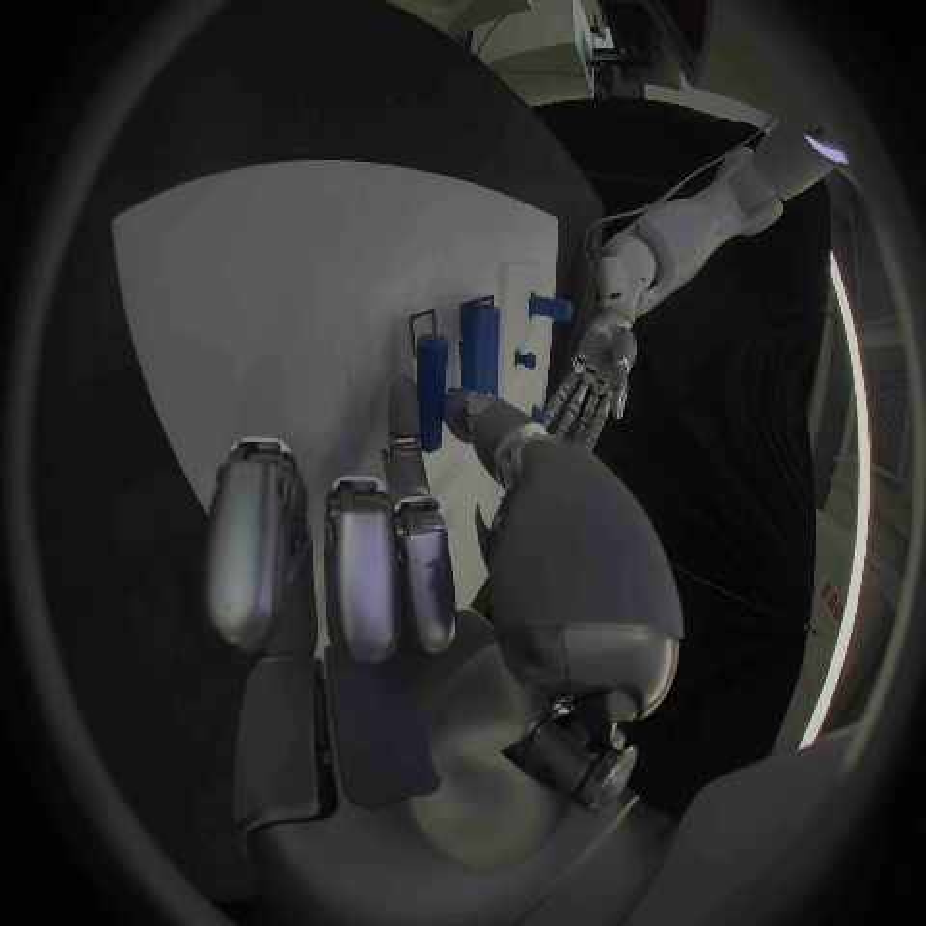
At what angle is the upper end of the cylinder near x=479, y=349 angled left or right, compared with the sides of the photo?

Right by 1 degree

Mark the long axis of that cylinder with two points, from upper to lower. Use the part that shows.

x=480, y=303 and x=478, y=394

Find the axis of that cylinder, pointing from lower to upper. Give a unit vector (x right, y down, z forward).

[0.00, -0.89, -0.46]

